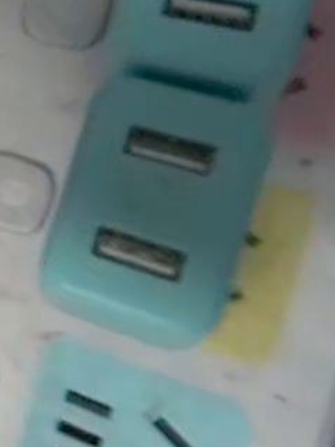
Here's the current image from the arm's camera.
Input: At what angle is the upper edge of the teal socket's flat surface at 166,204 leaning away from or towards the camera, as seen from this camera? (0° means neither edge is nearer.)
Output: 7° away from the camera.
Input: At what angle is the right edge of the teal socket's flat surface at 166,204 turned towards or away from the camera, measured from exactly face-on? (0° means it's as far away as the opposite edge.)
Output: 5° away from the camera.
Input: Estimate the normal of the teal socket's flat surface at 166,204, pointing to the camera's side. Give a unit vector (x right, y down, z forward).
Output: (0.09, -0.11, -0.99)
